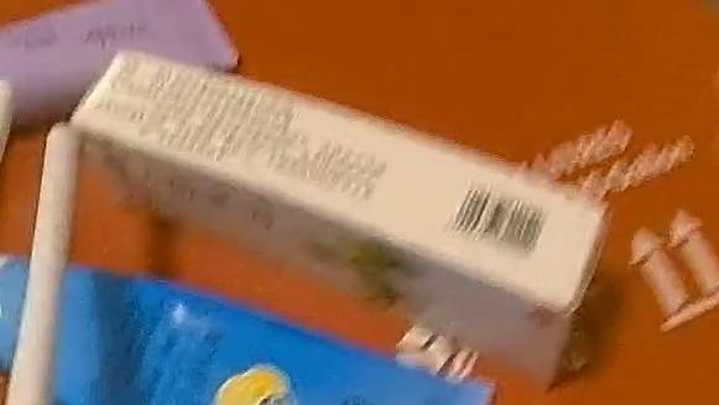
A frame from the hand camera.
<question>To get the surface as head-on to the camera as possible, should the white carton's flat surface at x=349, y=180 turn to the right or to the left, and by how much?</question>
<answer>turn it 7° to the right</answer>
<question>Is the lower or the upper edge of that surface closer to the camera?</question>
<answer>the lower edge</answer>
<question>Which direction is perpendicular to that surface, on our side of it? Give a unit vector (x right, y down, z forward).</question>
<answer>[-0.09, -0.52, -0.85]</answer>
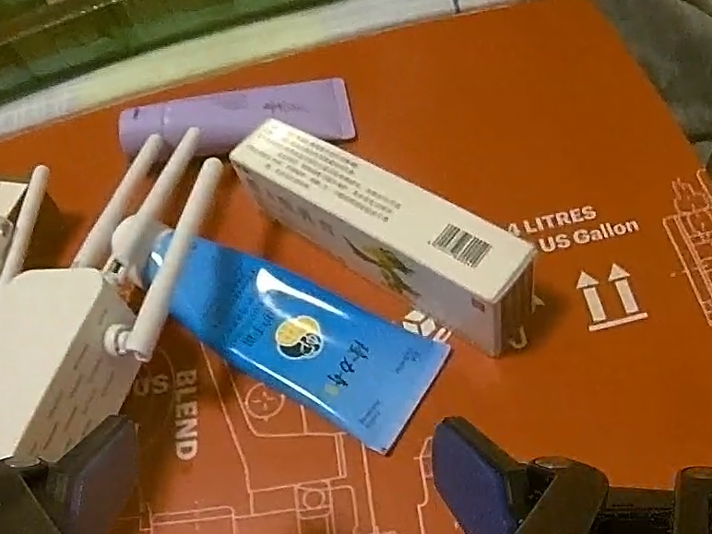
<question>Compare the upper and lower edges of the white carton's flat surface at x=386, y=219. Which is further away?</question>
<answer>the upper edge</answer>
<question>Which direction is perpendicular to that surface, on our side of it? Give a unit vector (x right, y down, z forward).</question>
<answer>[-0.20, -0.54, -0.82]</answer>
